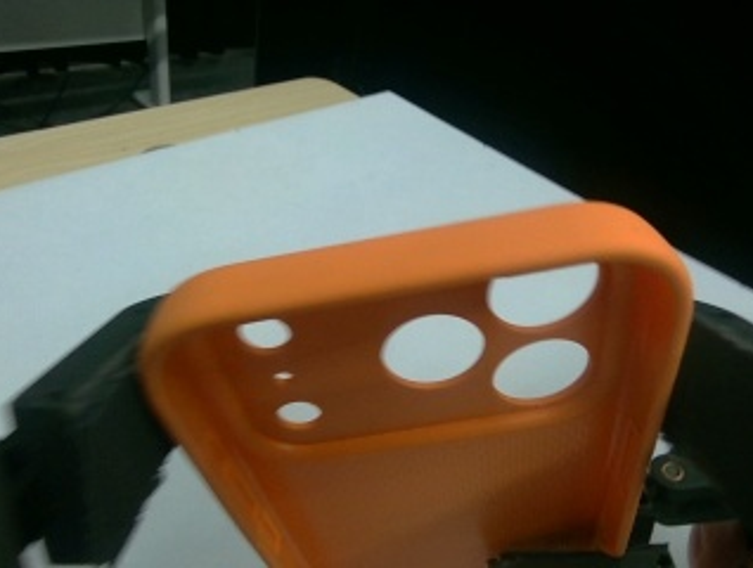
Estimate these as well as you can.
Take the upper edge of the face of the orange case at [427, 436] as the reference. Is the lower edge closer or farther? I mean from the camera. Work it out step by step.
Normal (right, down, forward): (0.05, 0.57, -0.82)
Result: Farther.

